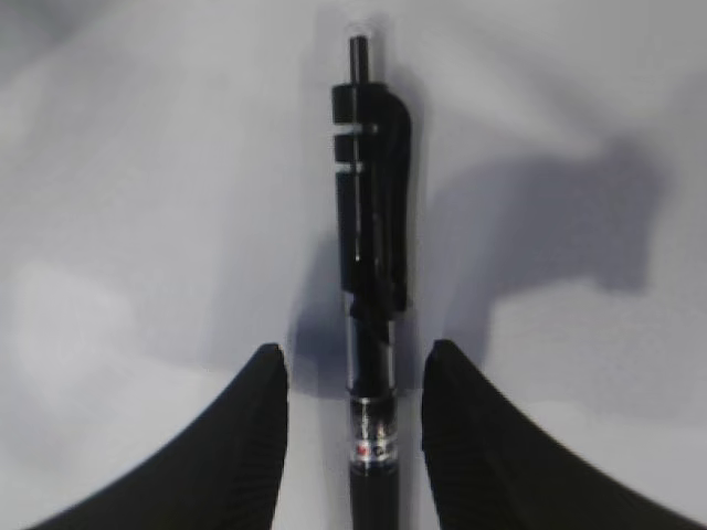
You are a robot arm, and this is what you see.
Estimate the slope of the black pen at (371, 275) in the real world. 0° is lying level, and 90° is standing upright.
0°.
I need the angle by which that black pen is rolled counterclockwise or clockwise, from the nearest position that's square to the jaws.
CCW by 1°.
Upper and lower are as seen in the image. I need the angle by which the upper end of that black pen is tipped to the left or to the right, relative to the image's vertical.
0°.
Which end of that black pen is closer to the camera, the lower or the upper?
Upper.
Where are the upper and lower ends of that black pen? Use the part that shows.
(369, 35) and (372, 529)
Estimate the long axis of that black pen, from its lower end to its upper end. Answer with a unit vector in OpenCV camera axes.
(-0.01, -0.97, -0.25)
